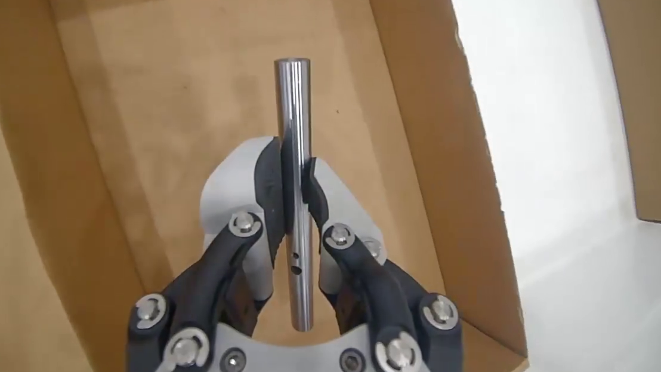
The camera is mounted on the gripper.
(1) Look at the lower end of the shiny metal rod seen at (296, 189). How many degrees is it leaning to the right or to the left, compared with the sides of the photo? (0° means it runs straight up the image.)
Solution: Right by 2 degrees.
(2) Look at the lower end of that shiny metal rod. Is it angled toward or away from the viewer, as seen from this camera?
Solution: Away.
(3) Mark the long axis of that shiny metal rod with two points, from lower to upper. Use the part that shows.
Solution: (301, 331) and (291, 58)
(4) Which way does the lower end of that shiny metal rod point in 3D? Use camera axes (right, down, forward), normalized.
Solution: [0.00, 0.95, 0.32]
